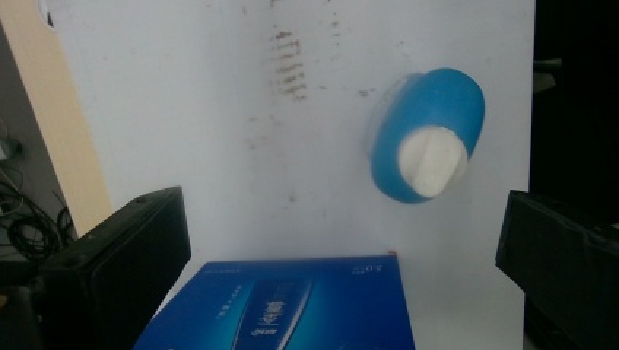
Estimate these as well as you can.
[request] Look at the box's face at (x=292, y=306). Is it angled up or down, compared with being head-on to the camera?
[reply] up
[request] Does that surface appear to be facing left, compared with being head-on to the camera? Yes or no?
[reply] yes
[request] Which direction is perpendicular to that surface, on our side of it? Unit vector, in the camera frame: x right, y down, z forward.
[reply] (-0.12, -0.96, -0.25)
